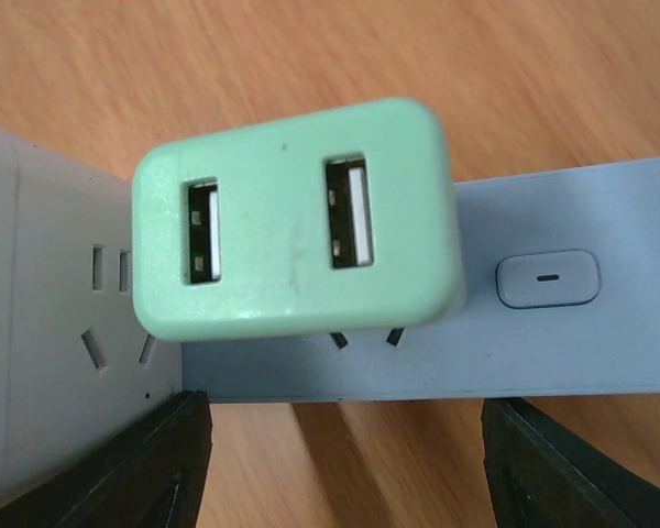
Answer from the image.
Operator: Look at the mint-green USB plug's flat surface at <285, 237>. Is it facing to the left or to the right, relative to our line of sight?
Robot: Left.
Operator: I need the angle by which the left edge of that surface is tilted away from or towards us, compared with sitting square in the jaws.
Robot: 13 deg away.
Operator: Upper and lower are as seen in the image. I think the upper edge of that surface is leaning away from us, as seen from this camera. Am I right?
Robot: Yes.
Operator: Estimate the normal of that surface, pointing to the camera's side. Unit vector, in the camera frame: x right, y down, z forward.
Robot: [-0.26, -0.11, -0.96]
